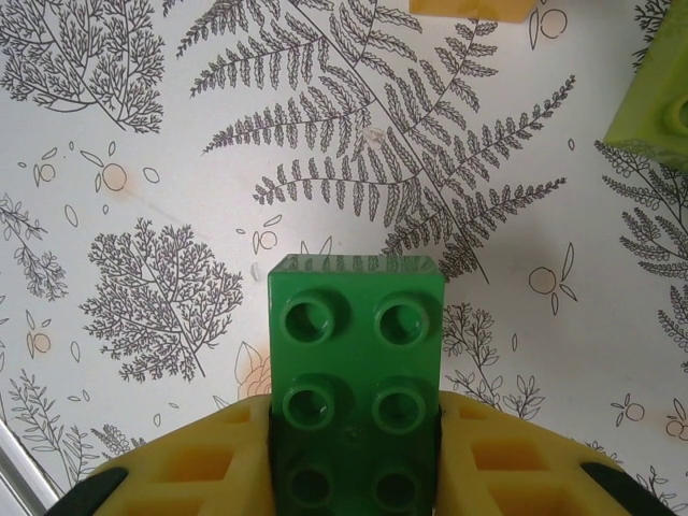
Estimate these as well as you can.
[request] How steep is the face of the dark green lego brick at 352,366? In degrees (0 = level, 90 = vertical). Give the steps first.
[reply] Normal (right, down, forward): x=-0.05, y=0.11, z=-0.99
Up: x=-0.15, y=0.18, z=-0.97
Result: 7 deg.
